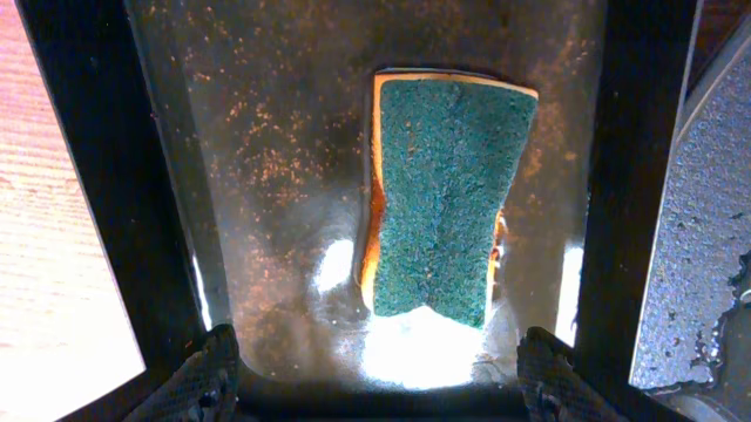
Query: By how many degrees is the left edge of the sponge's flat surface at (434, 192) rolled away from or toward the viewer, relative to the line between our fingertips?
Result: away from the viewer by 2°
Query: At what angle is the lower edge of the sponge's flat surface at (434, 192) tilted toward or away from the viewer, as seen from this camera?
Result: away from the viewer by 16°
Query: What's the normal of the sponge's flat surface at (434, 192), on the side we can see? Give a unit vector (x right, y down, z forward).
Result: (-0.05, 0.33, -0.94)
